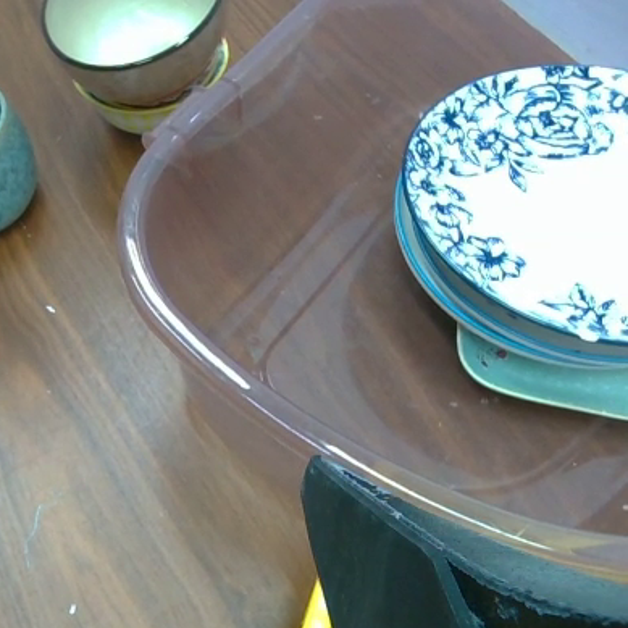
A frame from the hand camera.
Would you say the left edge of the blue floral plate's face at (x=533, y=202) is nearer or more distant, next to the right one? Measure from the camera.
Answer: nearer
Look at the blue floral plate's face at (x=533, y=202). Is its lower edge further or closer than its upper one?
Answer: closer
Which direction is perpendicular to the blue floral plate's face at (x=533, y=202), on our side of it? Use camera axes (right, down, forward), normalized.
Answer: (0.17, -0.56, -0.81)
